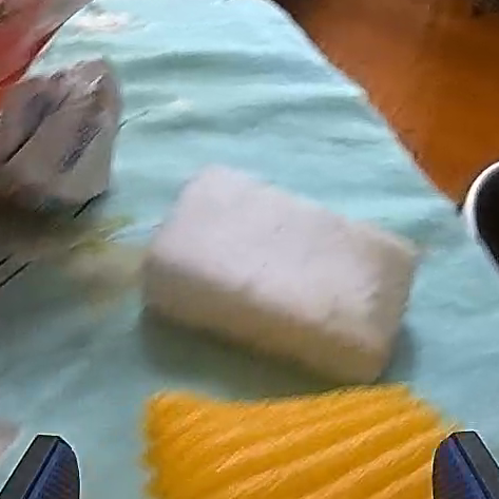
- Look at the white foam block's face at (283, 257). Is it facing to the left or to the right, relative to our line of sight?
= Right.
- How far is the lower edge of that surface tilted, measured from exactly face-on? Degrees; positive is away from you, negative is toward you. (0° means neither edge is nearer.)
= -36
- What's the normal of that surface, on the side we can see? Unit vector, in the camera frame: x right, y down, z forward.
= [0.16, -0.59, -0.79]
